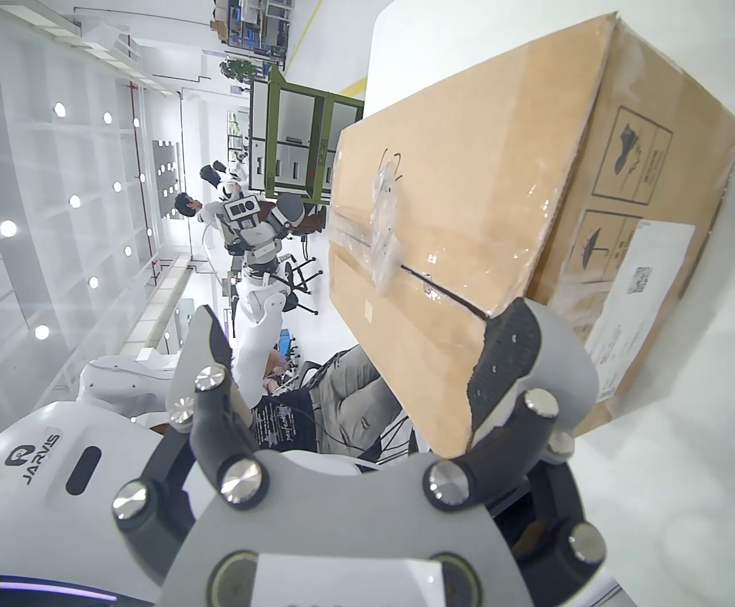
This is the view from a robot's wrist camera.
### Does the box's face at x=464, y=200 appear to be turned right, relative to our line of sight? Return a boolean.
false

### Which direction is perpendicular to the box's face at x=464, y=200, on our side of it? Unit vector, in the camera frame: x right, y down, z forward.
x=-0.91, y=0.08, z=-0.40

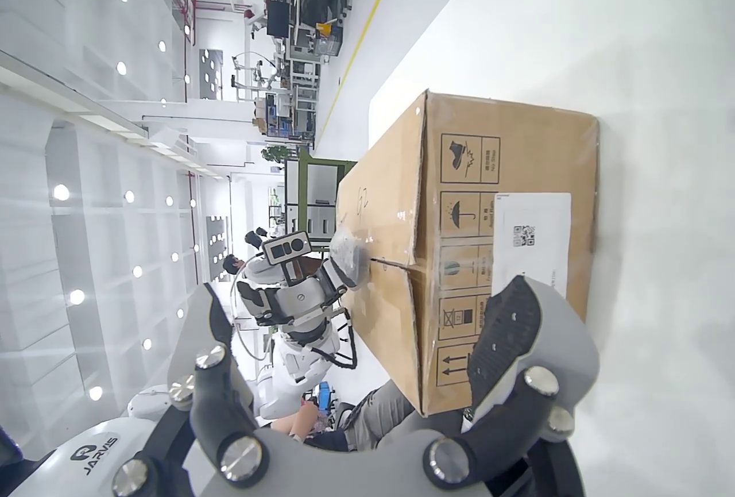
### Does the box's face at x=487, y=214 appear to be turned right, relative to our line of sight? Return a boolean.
true

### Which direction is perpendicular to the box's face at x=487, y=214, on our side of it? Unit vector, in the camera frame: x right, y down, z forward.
x=0.26, y=0.07, z=-0.96

